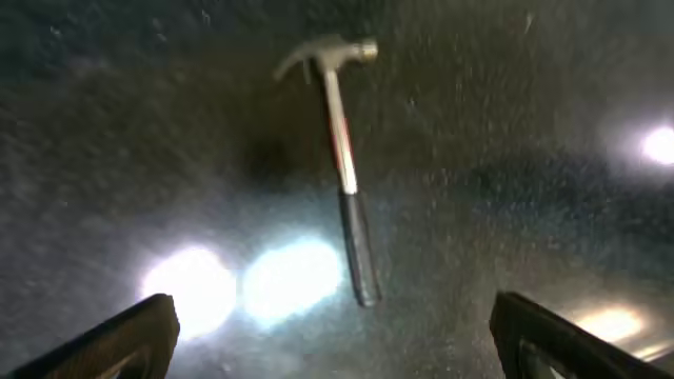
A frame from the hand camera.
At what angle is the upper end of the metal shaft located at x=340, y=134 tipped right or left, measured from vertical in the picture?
left by 10 degrees
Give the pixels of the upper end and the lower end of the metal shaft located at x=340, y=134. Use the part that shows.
x=329, y=70 and x=350, y=194
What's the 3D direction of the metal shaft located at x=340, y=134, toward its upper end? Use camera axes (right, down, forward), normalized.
[-0.17, -0.97, -0.19]
